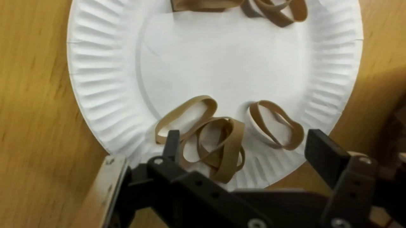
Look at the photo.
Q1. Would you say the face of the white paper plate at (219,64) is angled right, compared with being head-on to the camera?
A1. yes

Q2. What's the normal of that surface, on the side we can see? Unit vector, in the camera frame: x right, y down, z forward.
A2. x=0.21, y=0.20, z=-0.96

